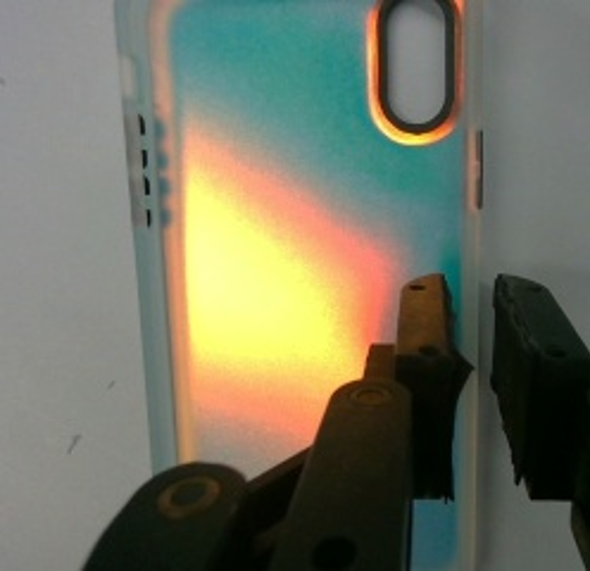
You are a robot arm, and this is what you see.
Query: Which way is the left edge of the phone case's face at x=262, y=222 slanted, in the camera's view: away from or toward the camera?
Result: away
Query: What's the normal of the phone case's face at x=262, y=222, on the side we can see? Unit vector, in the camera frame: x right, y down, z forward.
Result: x=-0.31, y=0.14, z=-0.94
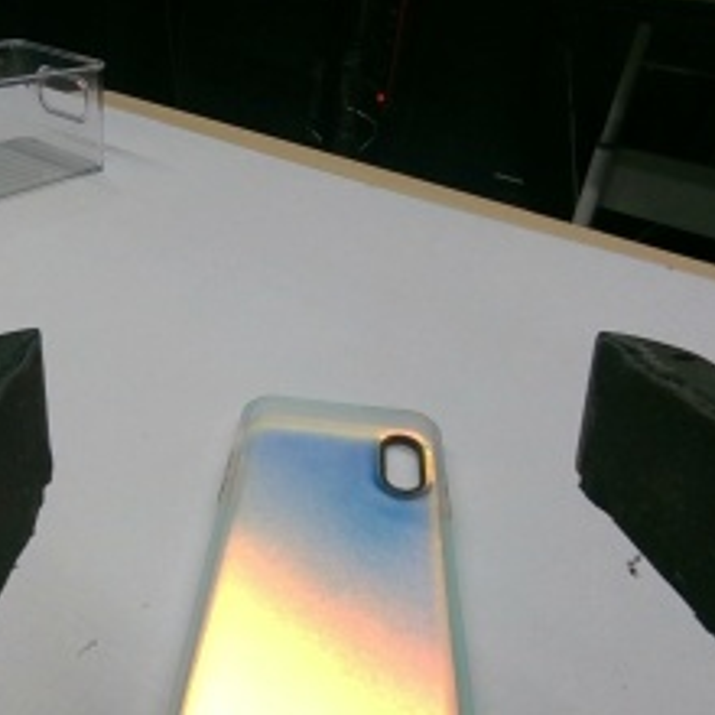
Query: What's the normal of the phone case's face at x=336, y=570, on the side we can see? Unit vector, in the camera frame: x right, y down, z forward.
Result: x=0.14, y=-0.82, z=-0.55
